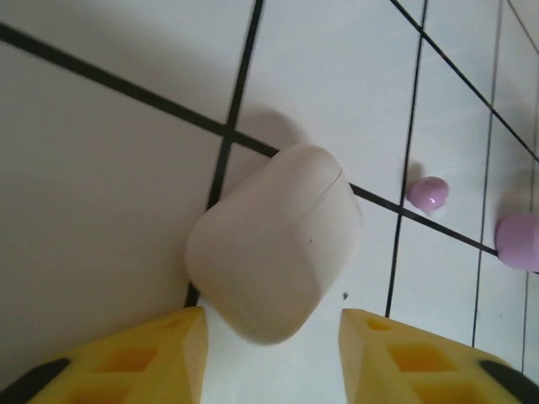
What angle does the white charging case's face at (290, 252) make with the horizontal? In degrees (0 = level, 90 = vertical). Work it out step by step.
Normal (right, down, forward): [0.61, -0.05, -0.79]
Up: [0.61, -0.02, -0.79]
Result: 2 deg
